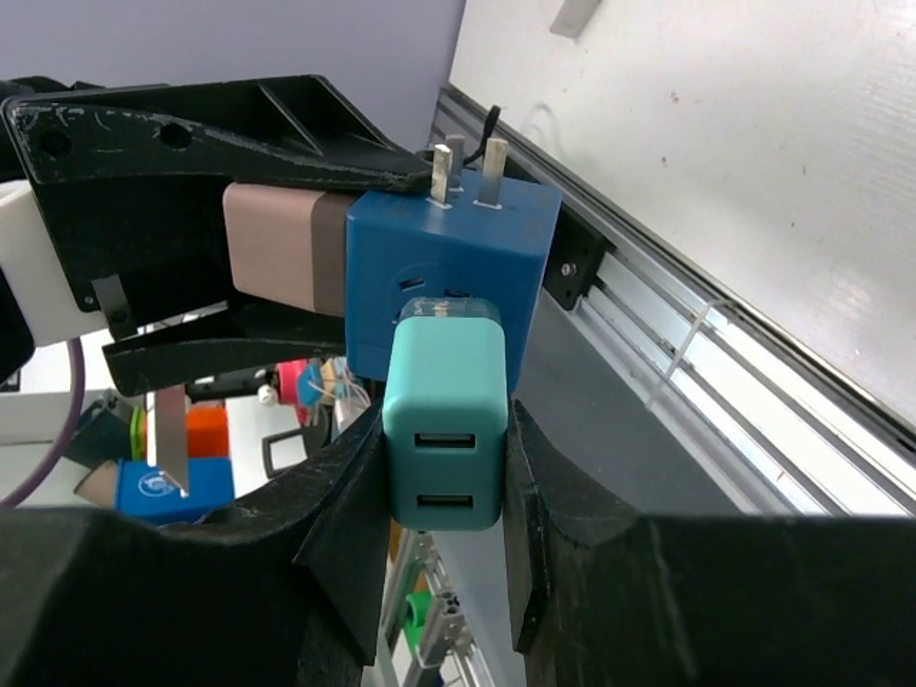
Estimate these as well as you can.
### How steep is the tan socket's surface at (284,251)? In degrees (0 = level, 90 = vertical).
53°

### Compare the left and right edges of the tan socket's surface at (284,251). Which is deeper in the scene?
Left

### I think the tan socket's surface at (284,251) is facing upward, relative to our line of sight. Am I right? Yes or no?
No

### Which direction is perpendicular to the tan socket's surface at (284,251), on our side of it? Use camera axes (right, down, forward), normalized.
x=-0.29, y=0.55, z=-0.79

